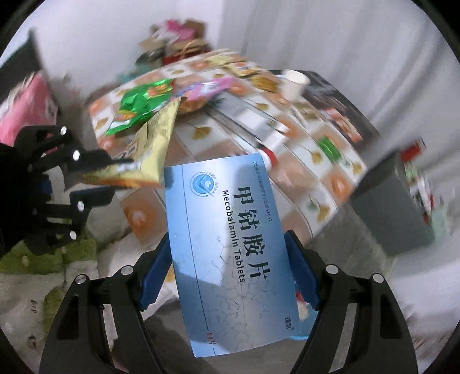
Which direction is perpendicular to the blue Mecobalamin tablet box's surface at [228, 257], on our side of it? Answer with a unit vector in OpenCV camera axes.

[0.03, -0.31, -0.95]

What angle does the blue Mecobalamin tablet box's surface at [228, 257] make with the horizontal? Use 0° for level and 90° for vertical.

10°

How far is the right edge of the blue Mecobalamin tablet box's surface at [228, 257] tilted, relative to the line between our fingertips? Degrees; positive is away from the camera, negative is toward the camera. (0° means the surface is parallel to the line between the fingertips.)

1

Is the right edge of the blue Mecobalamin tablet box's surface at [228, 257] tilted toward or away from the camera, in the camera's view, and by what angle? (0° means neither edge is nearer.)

1° away

